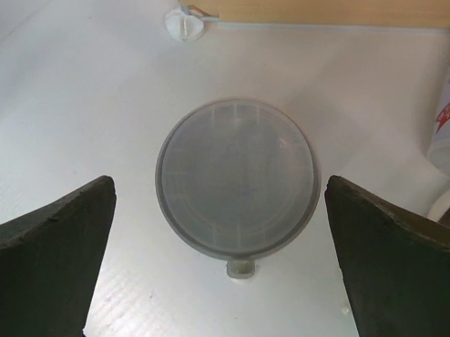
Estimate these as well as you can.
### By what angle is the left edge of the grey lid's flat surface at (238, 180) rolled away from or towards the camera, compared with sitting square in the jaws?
3° away

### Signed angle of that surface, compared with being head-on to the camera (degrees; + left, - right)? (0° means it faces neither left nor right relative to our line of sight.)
0

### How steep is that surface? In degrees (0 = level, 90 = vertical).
2°

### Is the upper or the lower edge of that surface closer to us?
lower

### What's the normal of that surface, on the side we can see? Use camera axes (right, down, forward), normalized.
x=-0.03, y=-0.21, z=-0.98

